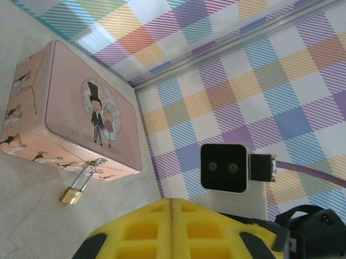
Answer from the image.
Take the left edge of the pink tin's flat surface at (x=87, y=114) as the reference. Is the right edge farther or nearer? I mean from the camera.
Farther
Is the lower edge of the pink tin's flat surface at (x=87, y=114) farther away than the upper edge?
No
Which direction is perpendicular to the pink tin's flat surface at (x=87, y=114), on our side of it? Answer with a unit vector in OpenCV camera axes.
[0.91, -0.33, -0.26]
